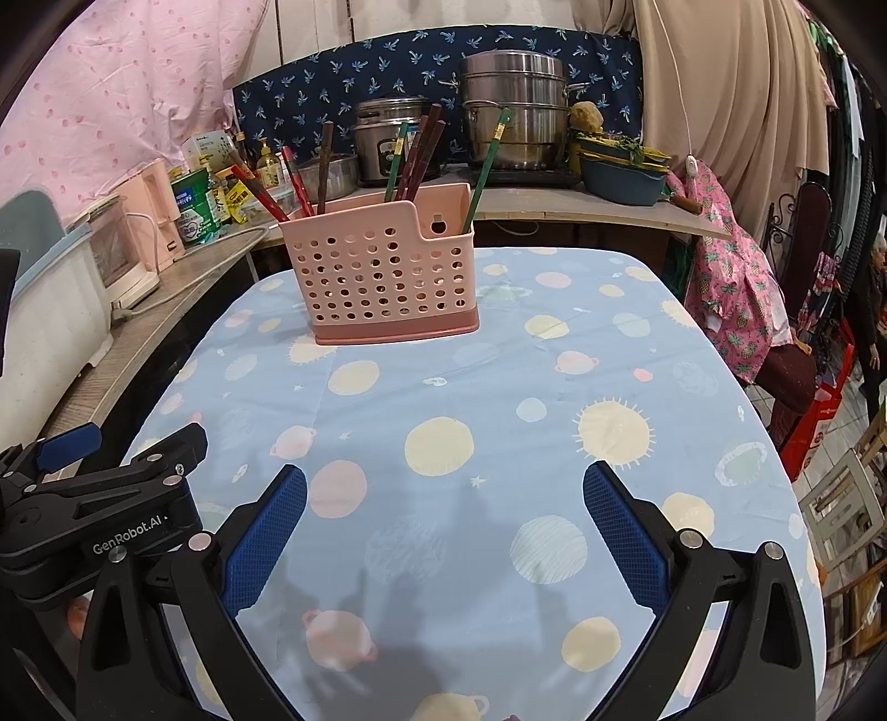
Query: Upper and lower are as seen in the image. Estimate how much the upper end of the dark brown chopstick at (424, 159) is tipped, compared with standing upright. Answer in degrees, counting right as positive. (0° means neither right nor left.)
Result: 27
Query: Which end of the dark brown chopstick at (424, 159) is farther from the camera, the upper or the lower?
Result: The lower end
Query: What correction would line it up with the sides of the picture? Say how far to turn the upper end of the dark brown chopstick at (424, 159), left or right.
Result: Turn it left by 23°
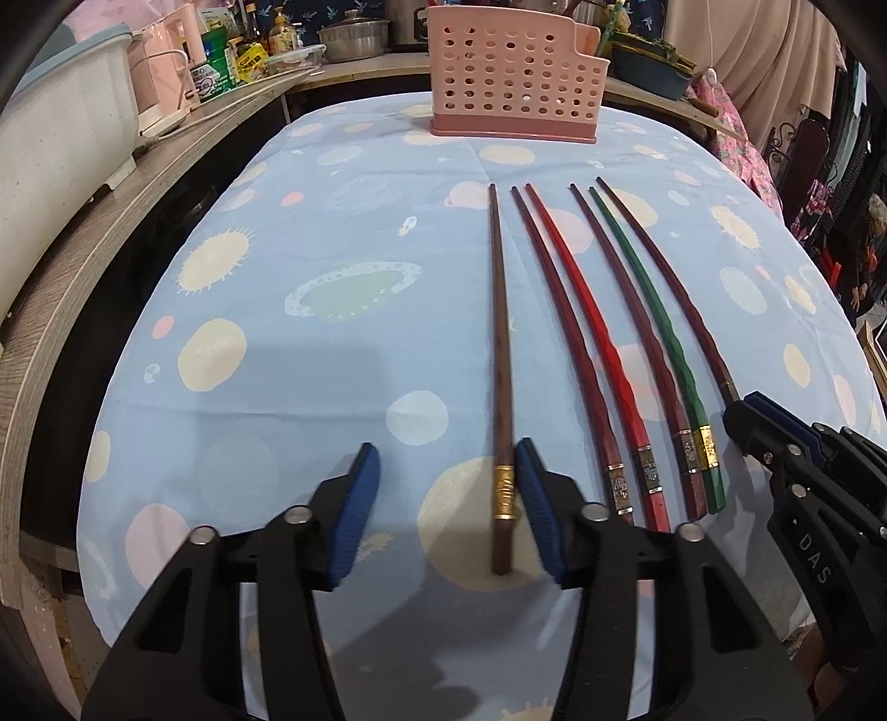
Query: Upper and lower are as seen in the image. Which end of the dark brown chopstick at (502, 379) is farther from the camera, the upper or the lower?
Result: The upper end
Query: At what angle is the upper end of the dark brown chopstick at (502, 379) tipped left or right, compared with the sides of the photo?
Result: Left by 1°
